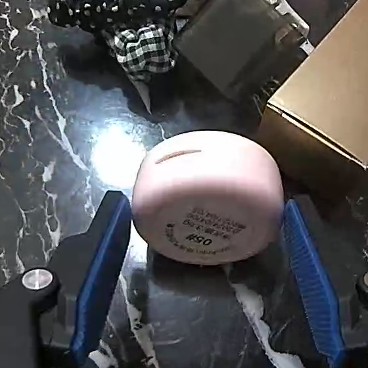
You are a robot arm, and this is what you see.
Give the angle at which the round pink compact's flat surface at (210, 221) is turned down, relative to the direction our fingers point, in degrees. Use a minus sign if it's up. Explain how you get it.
Normal (right, down, forward): (-0.05, 0.75, -0.66)
Fingers: (0.03, -0.46, 0.89)
Result: 21
